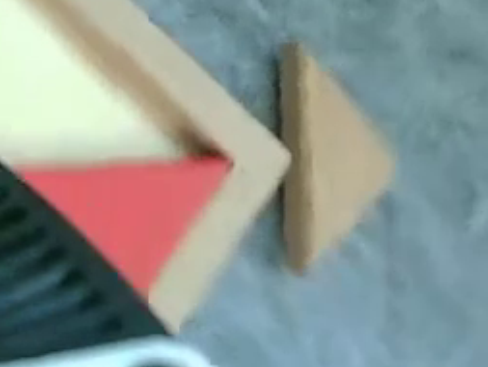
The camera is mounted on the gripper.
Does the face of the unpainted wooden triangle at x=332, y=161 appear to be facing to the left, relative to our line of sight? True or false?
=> False
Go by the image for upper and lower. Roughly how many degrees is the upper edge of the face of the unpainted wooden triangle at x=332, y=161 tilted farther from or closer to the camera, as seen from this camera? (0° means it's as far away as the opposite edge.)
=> 2° farther
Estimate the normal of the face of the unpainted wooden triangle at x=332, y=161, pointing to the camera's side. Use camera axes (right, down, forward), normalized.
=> x=0.57, y=0.00, z=-0.82
